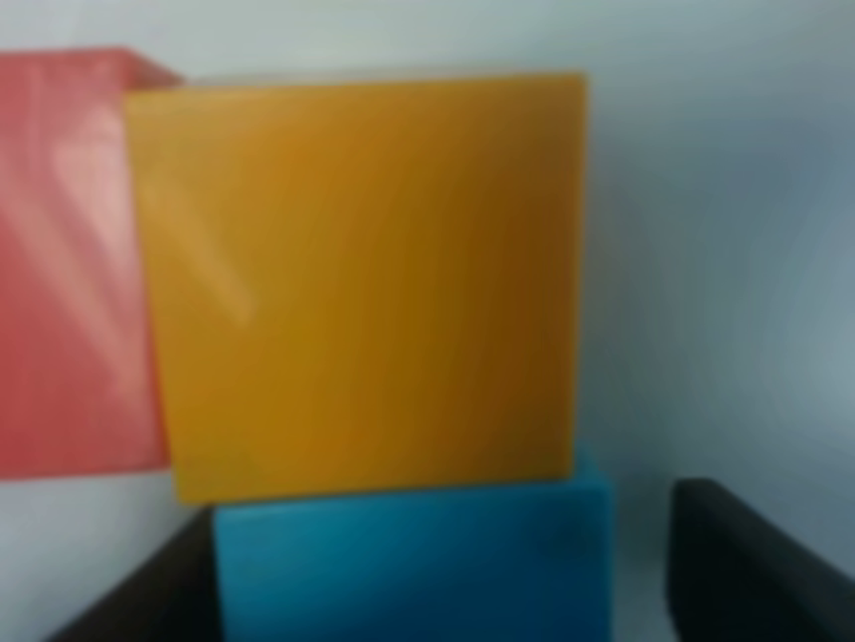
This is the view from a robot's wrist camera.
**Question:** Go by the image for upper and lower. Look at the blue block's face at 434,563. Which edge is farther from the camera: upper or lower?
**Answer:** the lower edge

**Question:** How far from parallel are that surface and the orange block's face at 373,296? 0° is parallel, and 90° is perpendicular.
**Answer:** 1 degree

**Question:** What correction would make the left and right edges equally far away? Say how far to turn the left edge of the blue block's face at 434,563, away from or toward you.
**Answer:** turn it away from me by 4 degrees

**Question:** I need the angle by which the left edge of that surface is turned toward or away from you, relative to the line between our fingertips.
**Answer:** toward me by 3 degrees

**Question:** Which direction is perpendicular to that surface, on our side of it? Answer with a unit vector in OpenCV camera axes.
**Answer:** x=0.05, y=0.16, z=-0.99

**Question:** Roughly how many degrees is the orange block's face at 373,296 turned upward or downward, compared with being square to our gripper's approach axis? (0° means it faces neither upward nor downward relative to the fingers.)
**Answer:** upward by 12 degrees

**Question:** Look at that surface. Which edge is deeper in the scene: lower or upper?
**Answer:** the lower edge

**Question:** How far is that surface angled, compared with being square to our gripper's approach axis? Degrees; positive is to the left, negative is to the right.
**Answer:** -3

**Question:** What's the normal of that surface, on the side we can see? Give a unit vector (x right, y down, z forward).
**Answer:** x=0.07, y=0.17, z=-0.98

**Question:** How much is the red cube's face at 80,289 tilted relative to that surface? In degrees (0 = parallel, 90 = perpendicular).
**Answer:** 3 degrees

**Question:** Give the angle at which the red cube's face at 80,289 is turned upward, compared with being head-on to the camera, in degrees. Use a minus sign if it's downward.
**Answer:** -6

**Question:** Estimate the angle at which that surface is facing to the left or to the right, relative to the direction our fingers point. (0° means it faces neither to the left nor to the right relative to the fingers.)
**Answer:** to the right by 5 degrees

